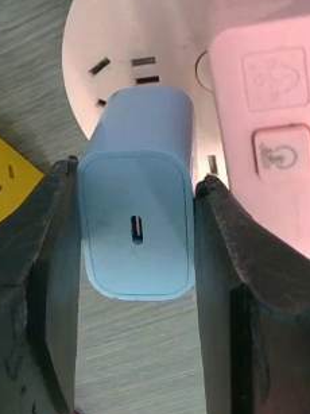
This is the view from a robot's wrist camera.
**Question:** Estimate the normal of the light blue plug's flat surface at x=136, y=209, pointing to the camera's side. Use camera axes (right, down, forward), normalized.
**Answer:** [-0.11, 0.38, -0.92]

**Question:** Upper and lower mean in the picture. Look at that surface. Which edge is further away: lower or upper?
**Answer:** Lower

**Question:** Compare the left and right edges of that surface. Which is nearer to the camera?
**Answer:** Right

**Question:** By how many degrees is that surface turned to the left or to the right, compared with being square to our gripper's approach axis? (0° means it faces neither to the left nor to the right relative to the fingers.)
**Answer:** Left by 8°

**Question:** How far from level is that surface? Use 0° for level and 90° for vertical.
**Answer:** 10°

